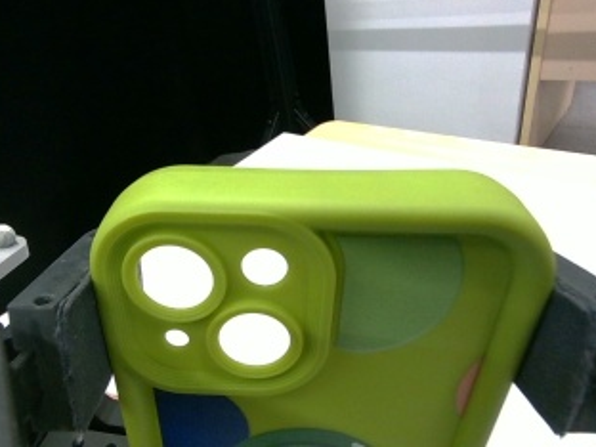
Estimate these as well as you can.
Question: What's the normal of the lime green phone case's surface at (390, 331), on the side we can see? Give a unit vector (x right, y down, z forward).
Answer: [0.04, 0.40, -0.91]

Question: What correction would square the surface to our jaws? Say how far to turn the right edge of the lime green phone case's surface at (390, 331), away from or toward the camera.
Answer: turn it away from the camera by 3 degrees

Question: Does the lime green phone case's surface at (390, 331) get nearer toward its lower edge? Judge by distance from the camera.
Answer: no

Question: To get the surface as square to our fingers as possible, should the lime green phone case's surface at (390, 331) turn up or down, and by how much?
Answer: turn it up by 6 degrees

